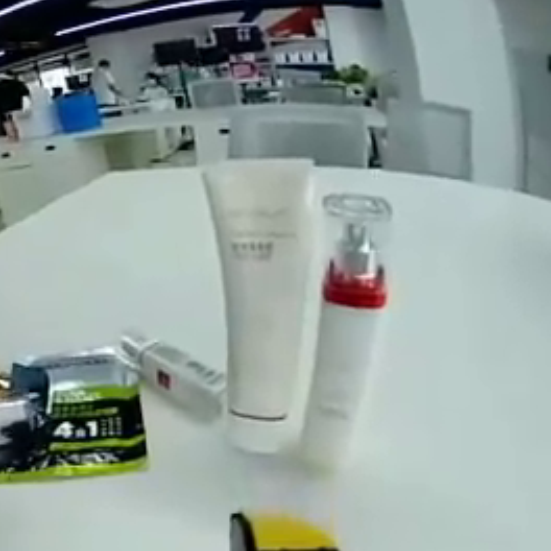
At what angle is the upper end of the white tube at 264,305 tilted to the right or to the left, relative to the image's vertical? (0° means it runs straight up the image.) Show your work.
Ends: upper 255,158; lower 253,451
Result: 0 degrees
